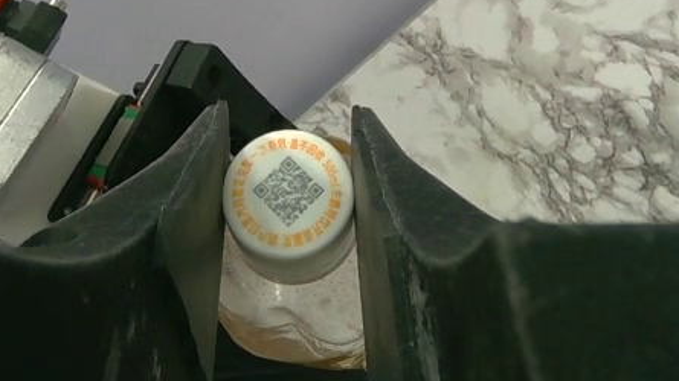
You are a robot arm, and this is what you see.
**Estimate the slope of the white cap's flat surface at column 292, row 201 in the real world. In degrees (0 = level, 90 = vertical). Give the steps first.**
Normal (right, down, forward): (-0.01, -0.32, -0.95)
Up: (-0.40, -0.44, -0.80)
Result: 25 degrees

